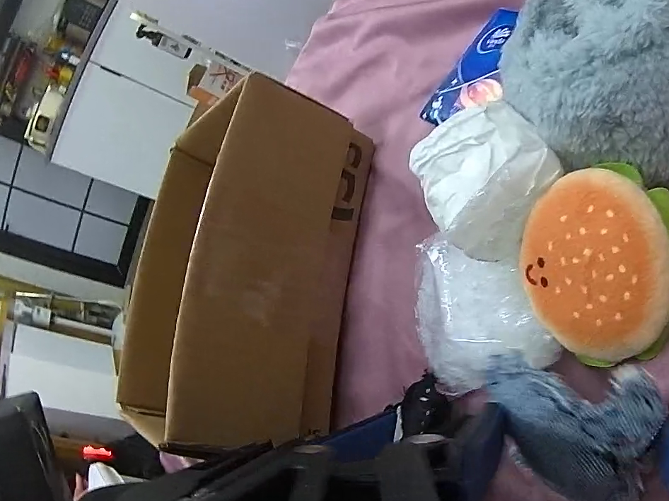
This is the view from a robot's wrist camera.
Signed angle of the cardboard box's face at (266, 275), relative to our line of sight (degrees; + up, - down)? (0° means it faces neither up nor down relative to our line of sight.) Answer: 7
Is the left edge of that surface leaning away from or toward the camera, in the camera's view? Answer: Toward the camera
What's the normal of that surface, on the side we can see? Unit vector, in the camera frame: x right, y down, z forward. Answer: [0.50, -0.14, -0.86]
